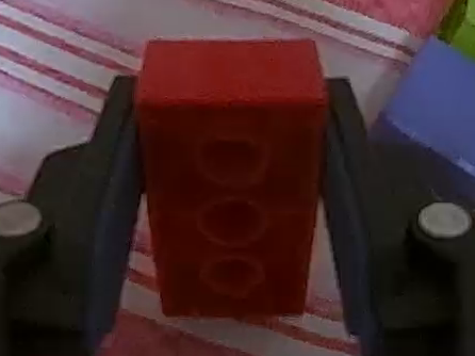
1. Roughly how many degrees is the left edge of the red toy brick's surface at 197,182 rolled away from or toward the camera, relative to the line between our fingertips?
0°
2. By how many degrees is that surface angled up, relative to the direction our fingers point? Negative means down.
-3
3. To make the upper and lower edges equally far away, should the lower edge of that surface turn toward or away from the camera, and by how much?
turn it 40° toward the camera
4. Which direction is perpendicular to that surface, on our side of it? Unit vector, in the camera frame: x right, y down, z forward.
x=0.03, y=0.64, z=-0.77
